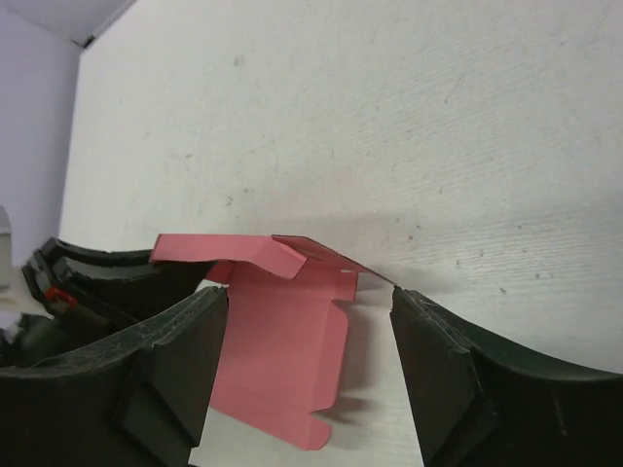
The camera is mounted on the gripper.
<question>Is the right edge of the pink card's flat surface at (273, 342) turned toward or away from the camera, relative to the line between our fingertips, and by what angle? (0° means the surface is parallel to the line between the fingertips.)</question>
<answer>Toward by 33°.</answer>
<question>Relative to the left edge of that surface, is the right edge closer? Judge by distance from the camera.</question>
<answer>Yes.</answer>
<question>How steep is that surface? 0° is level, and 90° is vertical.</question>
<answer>6°.</answer>
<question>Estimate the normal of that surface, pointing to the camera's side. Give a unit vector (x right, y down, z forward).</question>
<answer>[-0.53, -0.24, -0.81]</answer>
